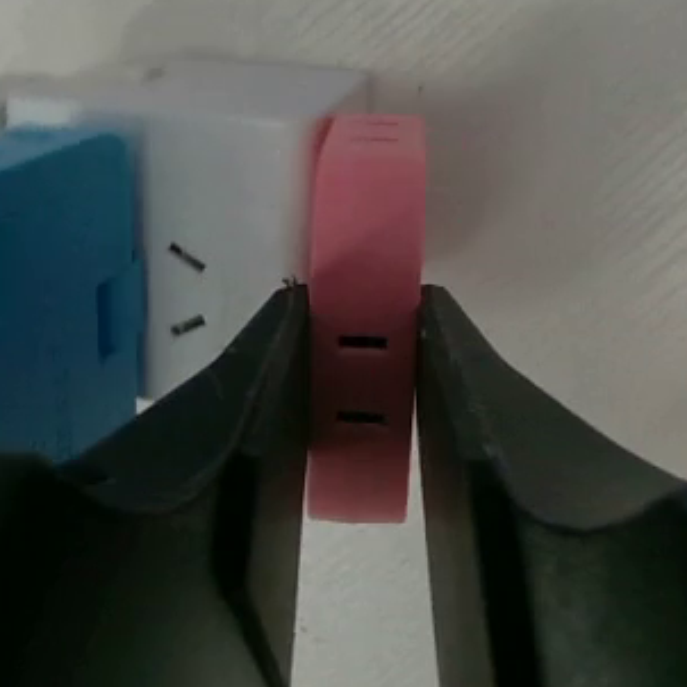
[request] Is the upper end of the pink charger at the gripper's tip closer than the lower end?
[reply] Yes
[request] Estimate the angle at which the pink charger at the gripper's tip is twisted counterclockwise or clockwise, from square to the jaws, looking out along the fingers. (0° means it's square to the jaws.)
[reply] 2° CW
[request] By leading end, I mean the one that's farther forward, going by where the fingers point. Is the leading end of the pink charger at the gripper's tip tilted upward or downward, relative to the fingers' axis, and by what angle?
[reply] 48° up
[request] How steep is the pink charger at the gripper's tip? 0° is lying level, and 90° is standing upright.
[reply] 5°
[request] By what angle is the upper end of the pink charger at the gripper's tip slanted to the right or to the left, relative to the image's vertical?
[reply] 2° right
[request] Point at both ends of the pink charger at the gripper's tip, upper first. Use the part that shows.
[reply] <371, 115> and <358, 522>
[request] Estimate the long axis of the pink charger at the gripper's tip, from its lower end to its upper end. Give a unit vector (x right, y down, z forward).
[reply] [0.02, -0.95, -0.30]
